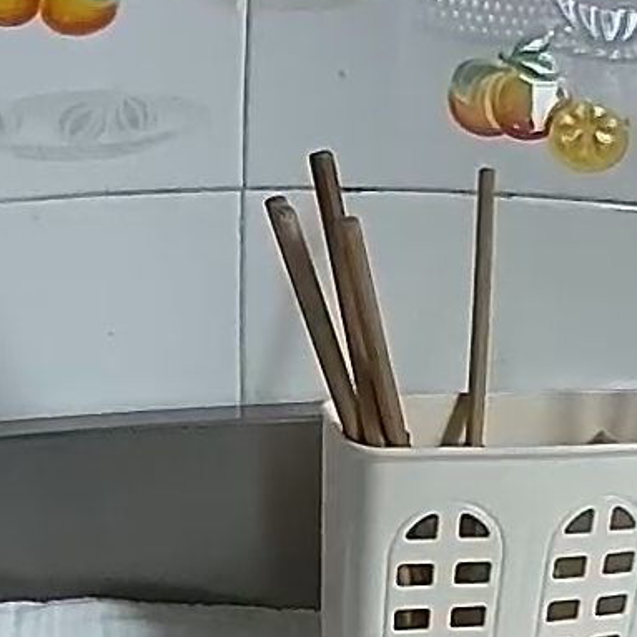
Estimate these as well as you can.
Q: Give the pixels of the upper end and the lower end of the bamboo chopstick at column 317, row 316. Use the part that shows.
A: column 276, row 193 and column 357, row 440
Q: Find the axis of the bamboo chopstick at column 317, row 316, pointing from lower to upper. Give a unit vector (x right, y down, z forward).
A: x=-0.27, y=-0.84, z=-0.46
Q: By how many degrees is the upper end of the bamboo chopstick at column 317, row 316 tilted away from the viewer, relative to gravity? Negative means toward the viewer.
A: -18
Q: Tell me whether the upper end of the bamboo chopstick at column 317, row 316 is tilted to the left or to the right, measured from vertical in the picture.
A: to the left
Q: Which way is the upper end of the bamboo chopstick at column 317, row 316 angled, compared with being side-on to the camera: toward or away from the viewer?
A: toward the viewer
